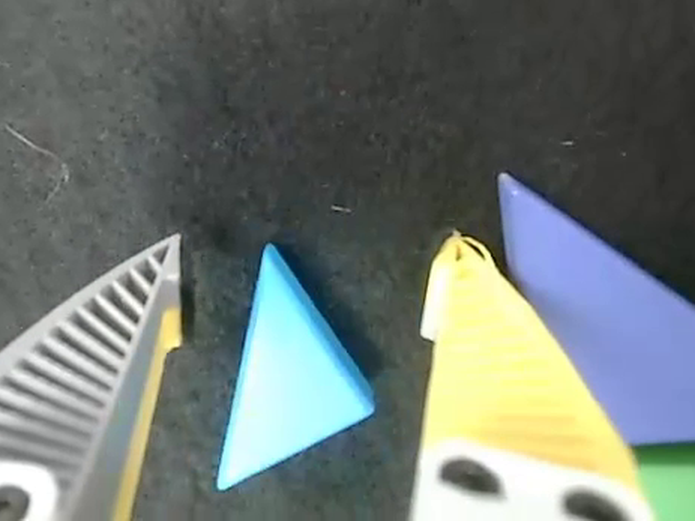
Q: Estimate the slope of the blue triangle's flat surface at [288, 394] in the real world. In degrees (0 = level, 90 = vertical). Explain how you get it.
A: Normal (right, down, forward): x=-0.06, y=0.30, z=-0.95
Up: x=-0.02, y=0.37, z=-0.93
Result: 4°
